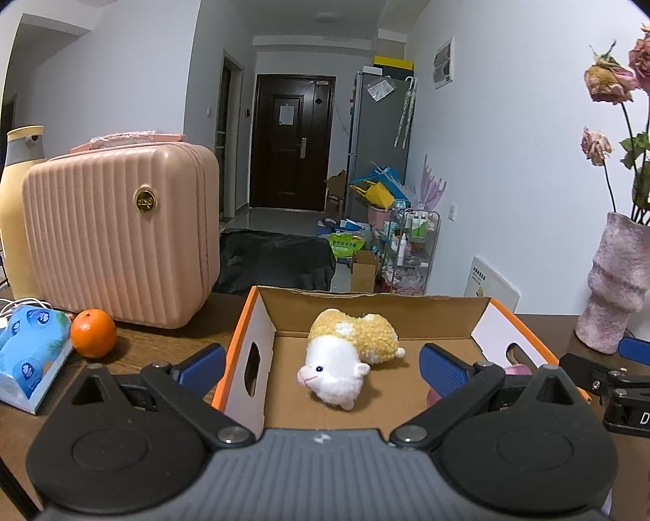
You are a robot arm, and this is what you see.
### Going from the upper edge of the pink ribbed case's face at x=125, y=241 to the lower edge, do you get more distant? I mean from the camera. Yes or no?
yes

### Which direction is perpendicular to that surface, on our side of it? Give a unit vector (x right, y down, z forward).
x=0.03, y=0.35, z=-0.93

